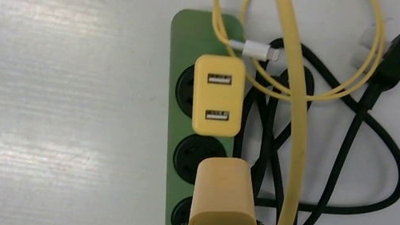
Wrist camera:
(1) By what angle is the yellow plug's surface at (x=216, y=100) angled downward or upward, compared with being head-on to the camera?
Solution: 2° downward
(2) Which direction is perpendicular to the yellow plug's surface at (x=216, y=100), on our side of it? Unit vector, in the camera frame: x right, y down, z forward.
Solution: x=-0.03, y=0.08, z=-1.00
